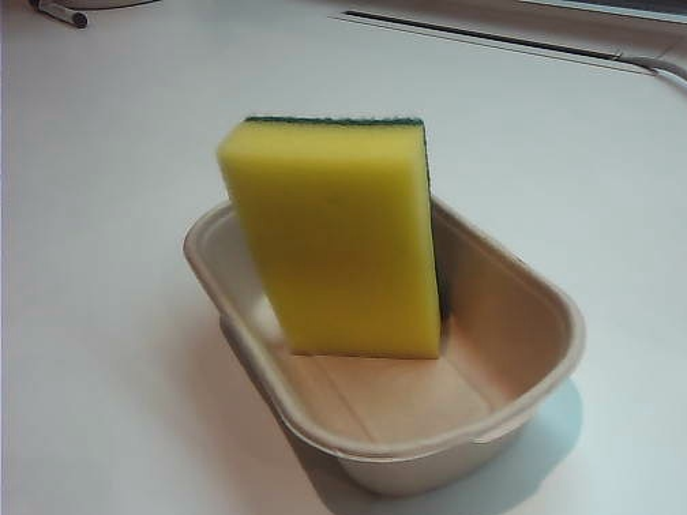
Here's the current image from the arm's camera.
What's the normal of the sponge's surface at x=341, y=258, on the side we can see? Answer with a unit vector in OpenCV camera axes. x=-0.22, y=0.64, z=-0.74
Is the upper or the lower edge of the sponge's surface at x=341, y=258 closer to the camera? The upper edge
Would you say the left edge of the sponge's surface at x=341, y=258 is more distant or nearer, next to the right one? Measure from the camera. More distant
